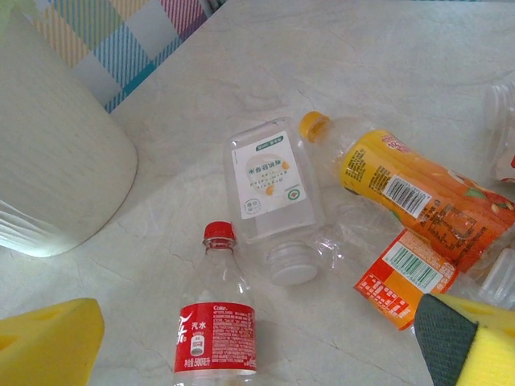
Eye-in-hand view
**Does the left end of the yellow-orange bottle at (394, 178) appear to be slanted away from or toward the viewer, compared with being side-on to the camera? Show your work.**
Ends: left (303, 118); right (509, 252)
Axis, right to left (right, down, forward): x=-0.51, y=-0.55, z=0.66
Result: Away

